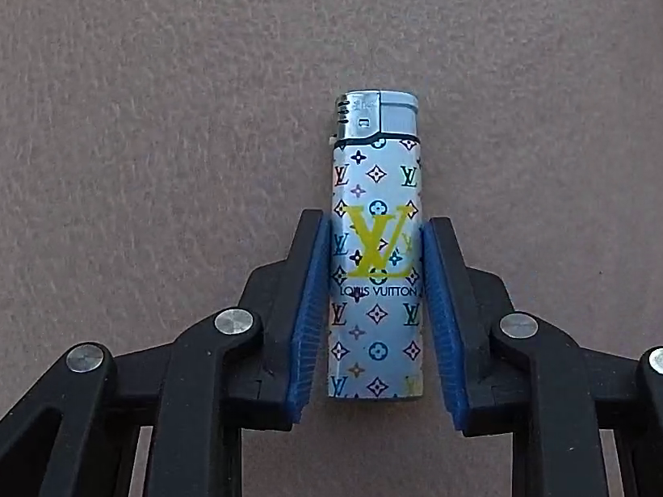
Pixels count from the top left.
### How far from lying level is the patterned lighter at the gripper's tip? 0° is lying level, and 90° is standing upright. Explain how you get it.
Ends: lower 375,399; upper 381,90
Axis, upper to lower (right, down, forward): (-0.05, 0.99, -0.16)
Up: (0.16, -0.16, -0.97)
Result: 0 degrees

